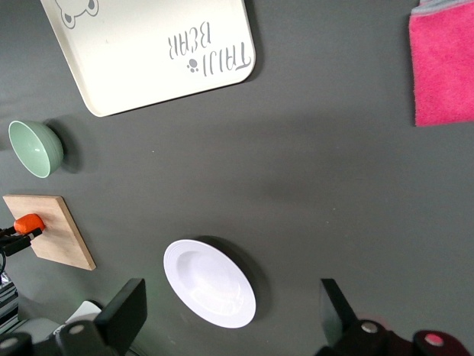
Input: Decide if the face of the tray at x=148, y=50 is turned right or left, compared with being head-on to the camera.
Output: left
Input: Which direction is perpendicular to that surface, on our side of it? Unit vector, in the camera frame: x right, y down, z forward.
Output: [-0.49, 0.38, -0.78]
